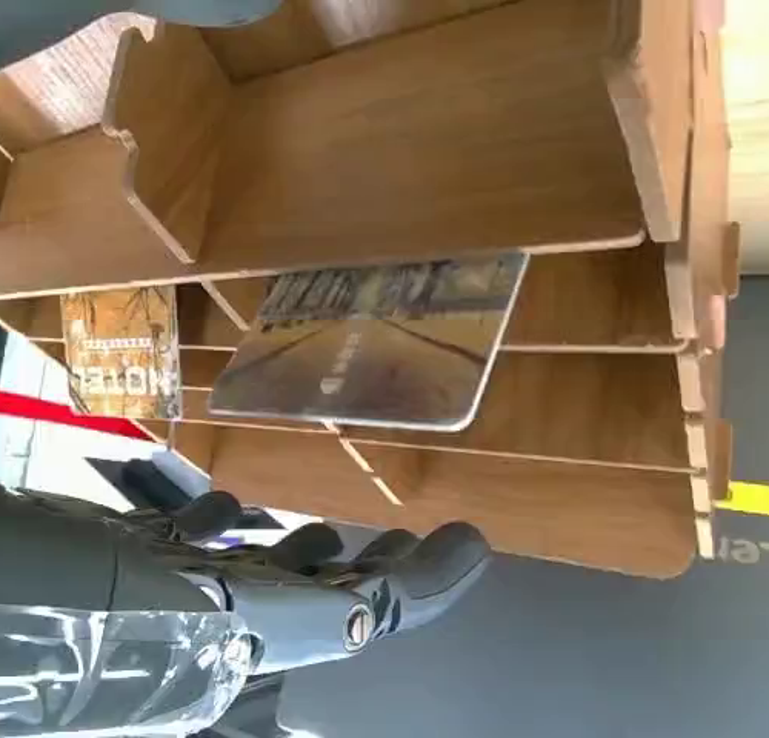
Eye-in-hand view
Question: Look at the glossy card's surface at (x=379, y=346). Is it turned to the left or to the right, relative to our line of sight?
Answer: to the left

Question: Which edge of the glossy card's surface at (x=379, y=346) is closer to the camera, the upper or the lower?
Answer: the lower edge

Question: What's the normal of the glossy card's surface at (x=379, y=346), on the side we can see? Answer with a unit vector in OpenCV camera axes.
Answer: (-0.37, -0.65, -0.67)

